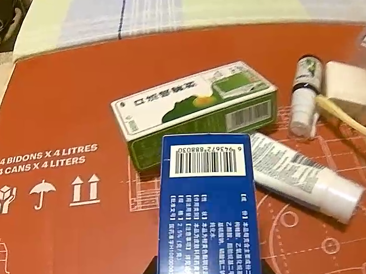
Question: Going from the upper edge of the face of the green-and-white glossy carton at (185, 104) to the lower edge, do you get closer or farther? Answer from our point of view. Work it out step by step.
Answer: Normal (right, down, forward): x=-0.16, y=-0.77, z=-0.62
Result: Closer.

